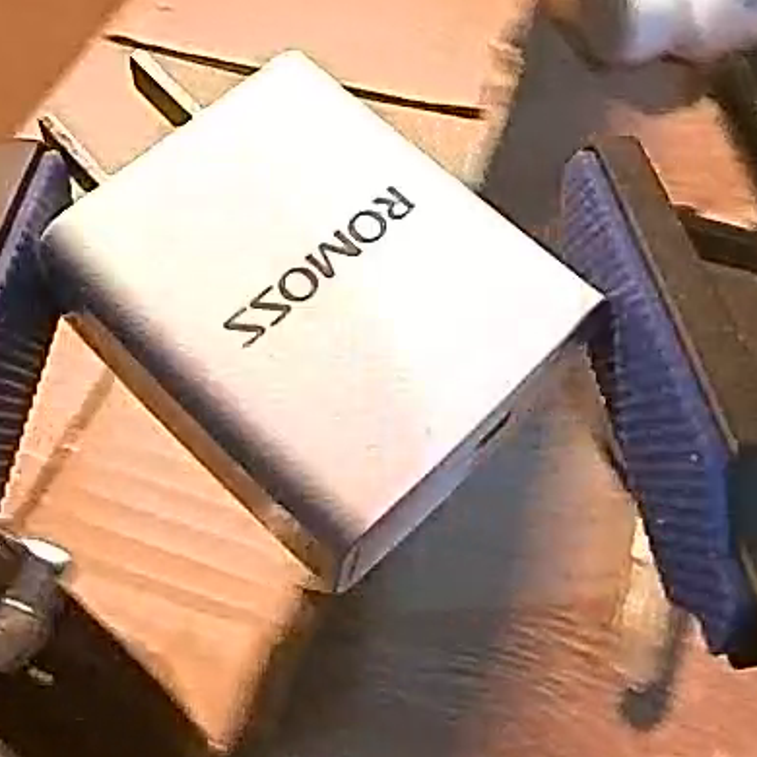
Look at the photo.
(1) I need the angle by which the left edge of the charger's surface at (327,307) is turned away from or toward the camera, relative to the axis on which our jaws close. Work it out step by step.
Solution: Normal (right, down, forward): x=0.04, y=-0.32, z=-0.95
Line between the fingertips: x=1.00, y=-0.01, z=0.05
Result: 0 degrees
